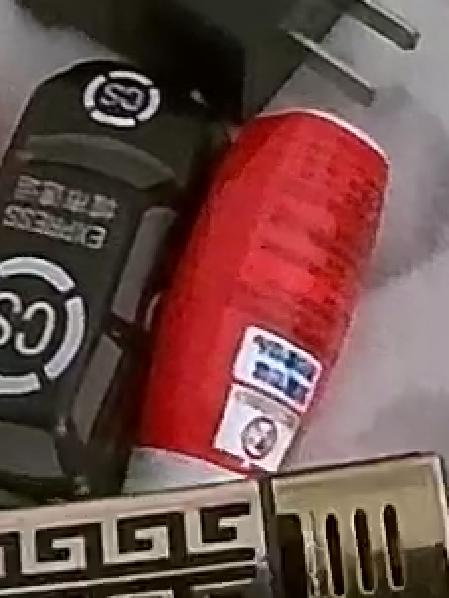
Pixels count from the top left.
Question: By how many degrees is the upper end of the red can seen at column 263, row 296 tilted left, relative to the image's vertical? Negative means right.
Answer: -19

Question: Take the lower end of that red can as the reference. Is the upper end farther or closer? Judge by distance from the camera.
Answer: Farther.

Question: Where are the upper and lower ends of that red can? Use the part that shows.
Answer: column 324, row 113 and column 197, row 478

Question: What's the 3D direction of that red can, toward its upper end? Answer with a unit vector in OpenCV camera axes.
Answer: (0.33, -0.91, 0.27)

